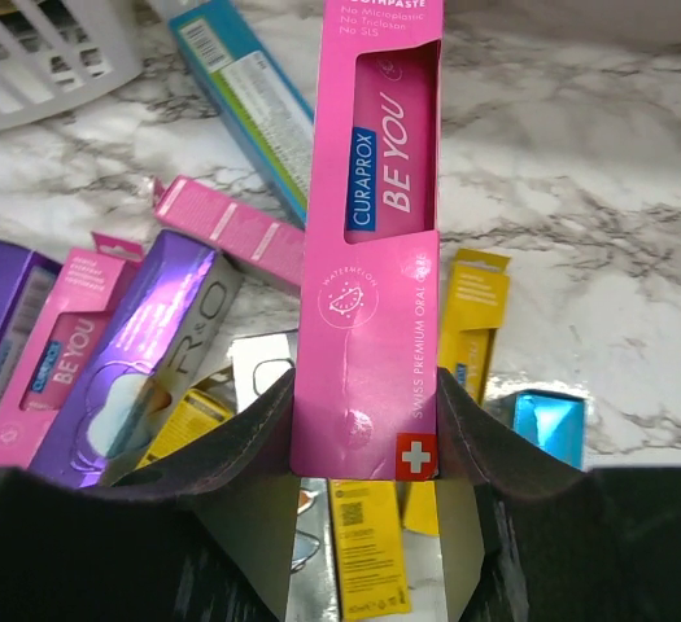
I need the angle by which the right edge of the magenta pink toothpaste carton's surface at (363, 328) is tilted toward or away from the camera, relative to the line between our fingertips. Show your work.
Normal (right, down, forward): (-0.03, -0.24, -0.97)
Line between the fingertips: (1.00, -0.01, -0.10)
Result: Away by 4°.
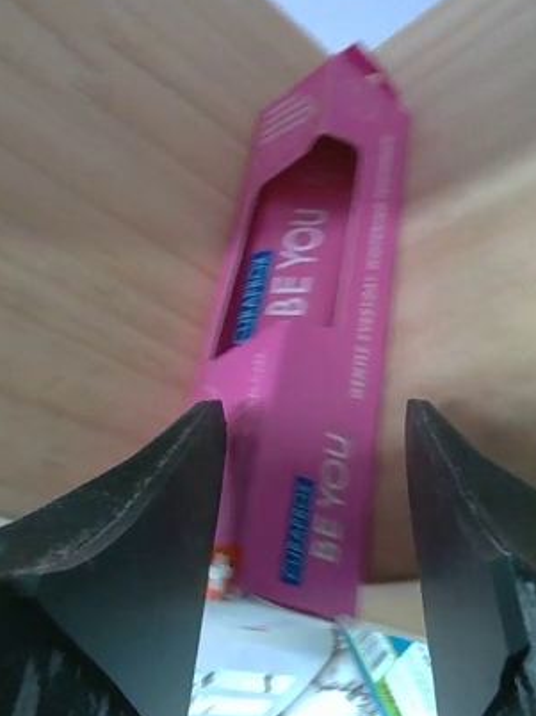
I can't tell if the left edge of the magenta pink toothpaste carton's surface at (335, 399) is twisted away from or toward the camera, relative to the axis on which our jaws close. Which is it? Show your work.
Normal (right, down, forward): (0.53, -0.31, -0.79)
Line between the fingertips: (0.99, -0.01, -0.11)
Result: Toward.
